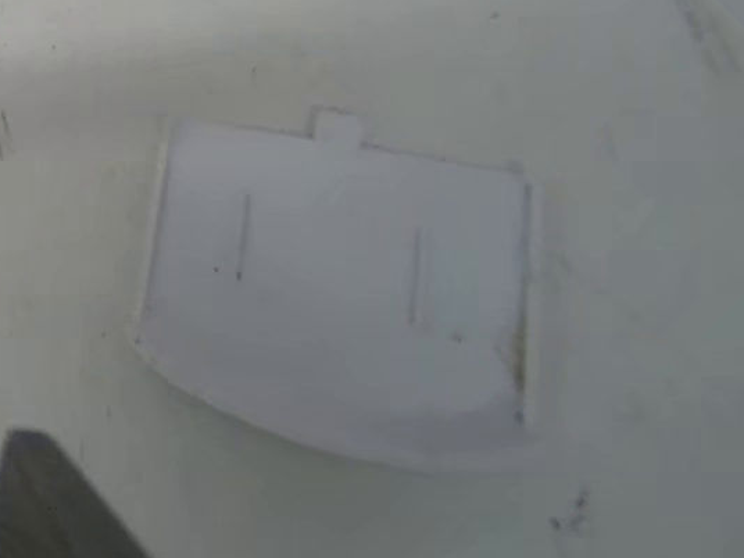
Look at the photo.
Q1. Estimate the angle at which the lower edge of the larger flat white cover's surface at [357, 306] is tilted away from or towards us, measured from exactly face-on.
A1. 15° towards

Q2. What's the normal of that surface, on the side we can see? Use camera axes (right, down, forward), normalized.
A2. x=0.06, y=-0.28, z=-0.96

